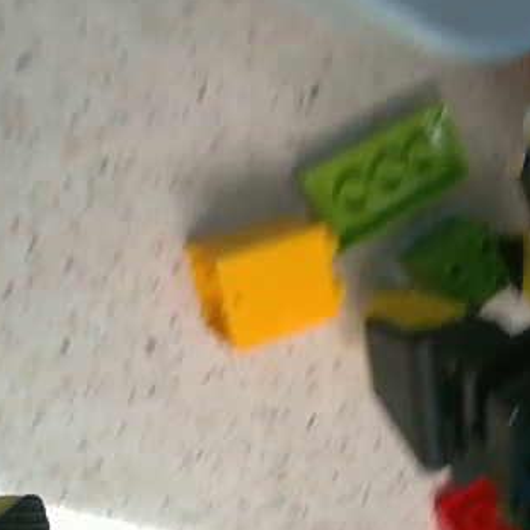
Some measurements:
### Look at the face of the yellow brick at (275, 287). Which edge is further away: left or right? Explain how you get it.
Normal (right, down, forward): (0.37, 0.19, -0.91)
Result: right

